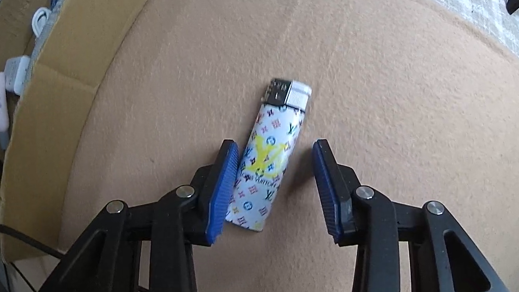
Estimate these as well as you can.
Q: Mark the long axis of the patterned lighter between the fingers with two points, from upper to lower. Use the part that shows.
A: (x=293, y=80) and (x=240, y=226)
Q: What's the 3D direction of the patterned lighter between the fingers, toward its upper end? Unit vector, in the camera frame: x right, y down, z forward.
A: (0.34, -0.94, -0.02)
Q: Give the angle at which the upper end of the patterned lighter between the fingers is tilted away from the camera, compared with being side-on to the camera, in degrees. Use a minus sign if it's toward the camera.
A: -3
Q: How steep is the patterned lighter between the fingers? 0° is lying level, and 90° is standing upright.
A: 3 deg
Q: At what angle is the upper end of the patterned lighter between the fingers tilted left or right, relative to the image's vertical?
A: 20 deg right
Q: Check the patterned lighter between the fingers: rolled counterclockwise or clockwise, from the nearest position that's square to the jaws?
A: Clockwise
